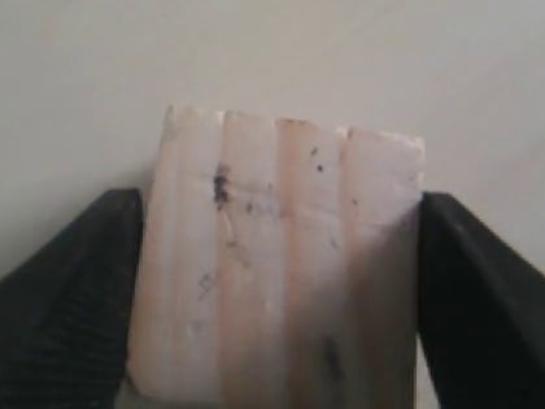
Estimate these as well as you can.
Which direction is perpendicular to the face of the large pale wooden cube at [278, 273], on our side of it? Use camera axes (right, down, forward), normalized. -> [0.02, -0.07, -1.00]
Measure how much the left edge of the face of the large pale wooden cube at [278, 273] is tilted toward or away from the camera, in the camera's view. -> Toward the camera by 1°
